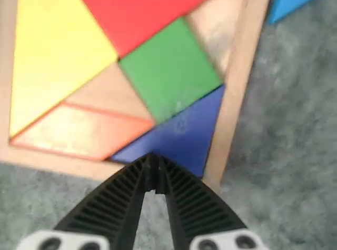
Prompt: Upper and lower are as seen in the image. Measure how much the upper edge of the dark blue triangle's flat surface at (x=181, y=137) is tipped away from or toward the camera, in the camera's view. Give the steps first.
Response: Normal (right, down, forward): x=-0.05, y=0.23, z=-0.97
Result: toward by 16 degrees

